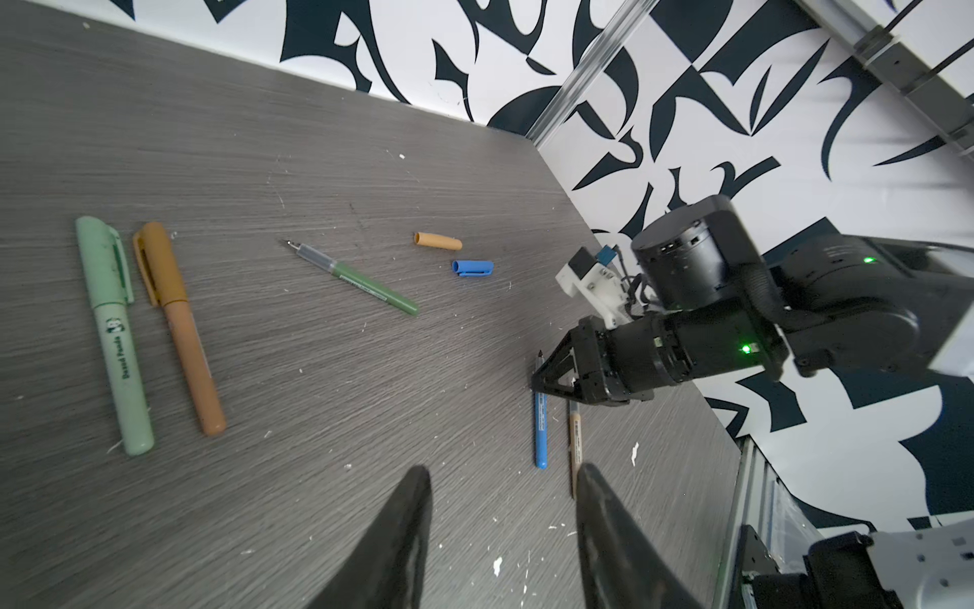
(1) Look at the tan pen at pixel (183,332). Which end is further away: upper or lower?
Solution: Upper.
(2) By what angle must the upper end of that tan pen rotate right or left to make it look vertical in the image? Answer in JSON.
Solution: {"turn": "right", "degrees": 20}
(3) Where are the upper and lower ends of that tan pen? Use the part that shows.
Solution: (143,223) and (220,433)
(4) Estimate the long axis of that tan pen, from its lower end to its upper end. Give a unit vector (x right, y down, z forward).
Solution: [-0.52, -0.83, 0.20]
